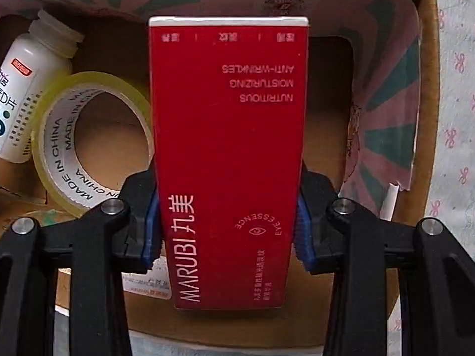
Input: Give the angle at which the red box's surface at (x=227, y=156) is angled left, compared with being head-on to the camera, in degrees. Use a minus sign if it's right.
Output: -1
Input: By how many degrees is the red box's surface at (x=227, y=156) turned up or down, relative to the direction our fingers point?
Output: 10 degrees up
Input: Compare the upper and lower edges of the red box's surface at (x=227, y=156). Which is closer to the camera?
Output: the upper edge
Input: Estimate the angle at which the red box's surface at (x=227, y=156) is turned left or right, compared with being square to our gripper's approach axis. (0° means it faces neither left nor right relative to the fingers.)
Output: 0 degrees
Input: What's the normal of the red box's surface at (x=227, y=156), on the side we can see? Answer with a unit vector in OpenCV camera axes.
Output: [0.05, 0.44, -0.90]
